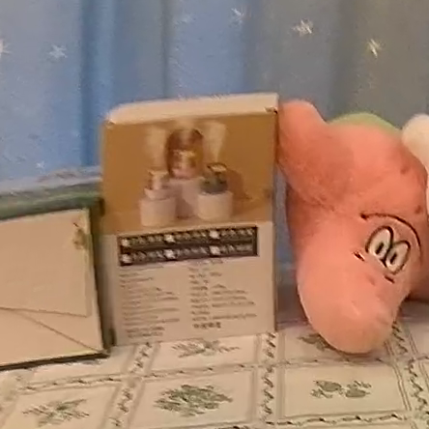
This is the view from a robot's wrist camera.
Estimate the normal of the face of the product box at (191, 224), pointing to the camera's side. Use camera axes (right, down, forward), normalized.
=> (-0.08, 0.20, -0.98)
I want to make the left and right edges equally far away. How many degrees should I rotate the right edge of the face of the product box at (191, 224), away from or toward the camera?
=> Turn it away from the camera by 6 degrees
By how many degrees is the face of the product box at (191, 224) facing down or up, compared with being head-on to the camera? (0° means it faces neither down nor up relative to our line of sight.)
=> Down by 13 degrees
